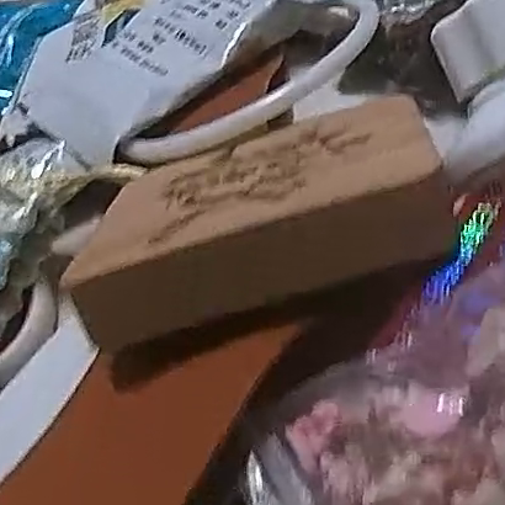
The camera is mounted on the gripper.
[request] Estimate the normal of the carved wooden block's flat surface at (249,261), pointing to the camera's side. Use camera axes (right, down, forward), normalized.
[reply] x=-0.09, y=0.32, z=-0.94
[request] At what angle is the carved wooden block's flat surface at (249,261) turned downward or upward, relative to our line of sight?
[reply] Down by 20°.
